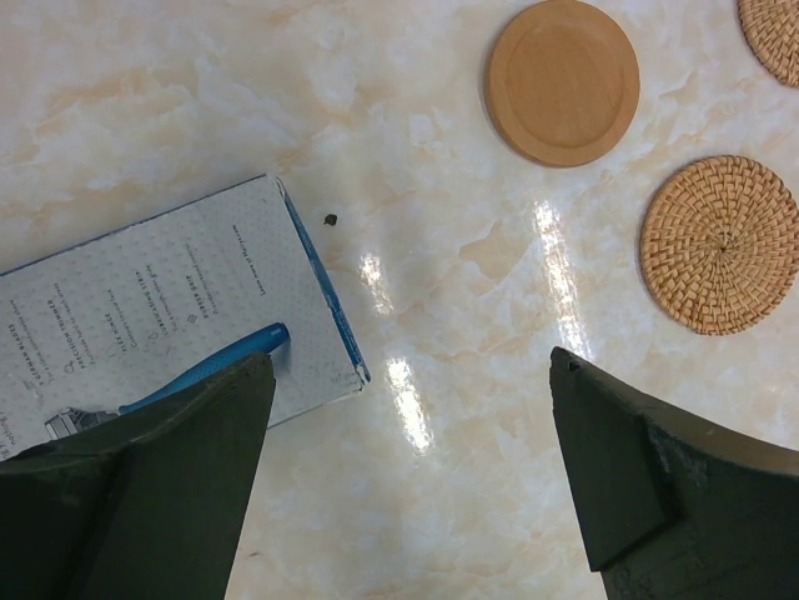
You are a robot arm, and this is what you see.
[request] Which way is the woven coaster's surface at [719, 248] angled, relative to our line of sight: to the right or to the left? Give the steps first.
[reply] Normal (right, down, forward): [0.12, 0.08, -0.99]
Result: Right.
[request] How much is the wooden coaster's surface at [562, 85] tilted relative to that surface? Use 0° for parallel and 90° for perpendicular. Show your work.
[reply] Normal (right, down, forward): [0.13, 0.08, -0.99]
Other normal: [0.12, 0.08, -0.99]
Result: 1 degree.
